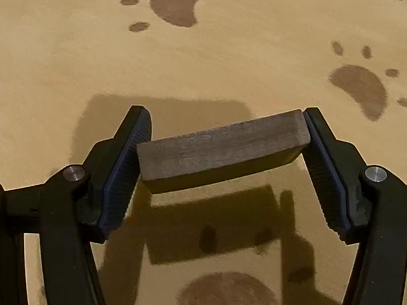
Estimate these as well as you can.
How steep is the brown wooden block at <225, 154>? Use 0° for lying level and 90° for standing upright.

6 deg

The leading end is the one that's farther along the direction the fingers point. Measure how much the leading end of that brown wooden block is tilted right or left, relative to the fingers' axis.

75 deg right

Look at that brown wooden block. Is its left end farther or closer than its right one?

closer

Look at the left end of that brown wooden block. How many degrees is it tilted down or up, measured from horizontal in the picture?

14 deg down

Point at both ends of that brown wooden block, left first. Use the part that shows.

<140, 172> and <308, 130>

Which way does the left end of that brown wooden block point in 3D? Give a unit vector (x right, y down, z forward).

x=-0.97, y=0.23, z=-0.08

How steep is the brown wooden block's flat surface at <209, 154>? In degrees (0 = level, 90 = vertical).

12 deg

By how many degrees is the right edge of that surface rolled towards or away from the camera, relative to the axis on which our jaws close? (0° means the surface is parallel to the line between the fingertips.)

3 deg away

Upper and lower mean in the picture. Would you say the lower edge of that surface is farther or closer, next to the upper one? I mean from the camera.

closer

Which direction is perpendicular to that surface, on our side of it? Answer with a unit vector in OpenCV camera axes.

x=0.02, y=-0.20, z=-0.98

